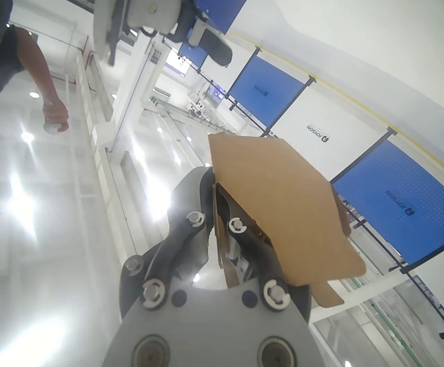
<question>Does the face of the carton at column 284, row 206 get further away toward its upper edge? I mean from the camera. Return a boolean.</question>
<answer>true</answer>
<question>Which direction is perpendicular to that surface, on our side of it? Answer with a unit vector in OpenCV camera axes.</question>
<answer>x=0.05, y=-0.74, z=-0.67</answer>
